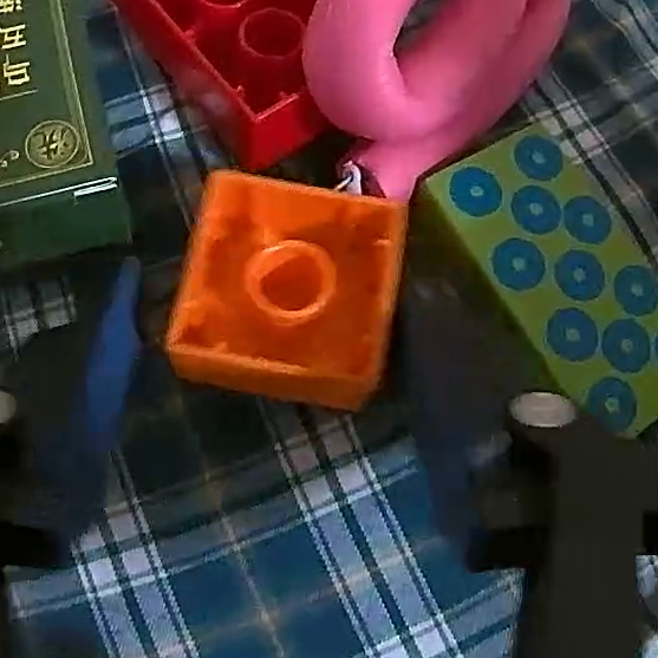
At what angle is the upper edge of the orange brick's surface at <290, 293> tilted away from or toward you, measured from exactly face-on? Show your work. Normal (right, down, forward): [0.08, -0.27, -0.96]
Result: 19 degrees away
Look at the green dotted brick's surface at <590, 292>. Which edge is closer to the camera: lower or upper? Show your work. Normal (right, down, forward): [0.10, -0.29, -0.95]
Result: lower
